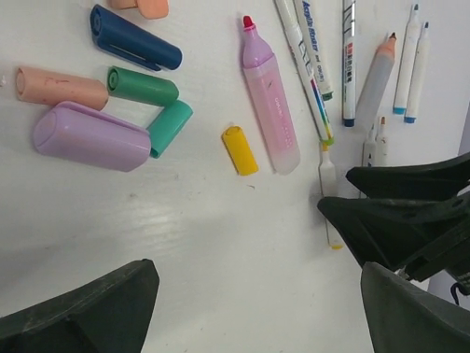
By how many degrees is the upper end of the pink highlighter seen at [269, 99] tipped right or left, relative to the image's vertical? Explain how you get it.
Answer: Ends: upper [245, 16]; lower [290, 173]
Result: 16 deg left
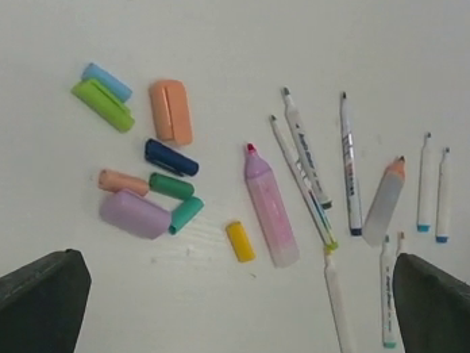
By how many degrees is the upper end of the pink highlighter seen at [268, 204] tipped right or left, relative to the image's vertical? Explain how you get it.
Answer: Ends: upper [247, 144]; lower [289, 265]
Result: 19 deg left
